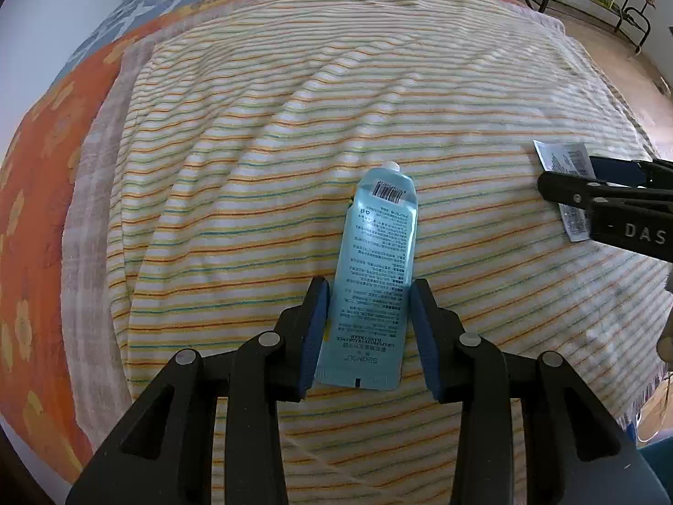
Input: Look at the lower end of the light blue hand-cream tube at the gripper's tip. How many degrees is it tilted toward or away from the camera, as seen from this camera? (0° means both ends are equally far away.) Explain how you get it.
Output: Ends: lower 353,388; upper 393,162
Axis, upper to lower (right, down, forward): (-0.20, 0.96, -0.17)
Result: toward by 8 deg
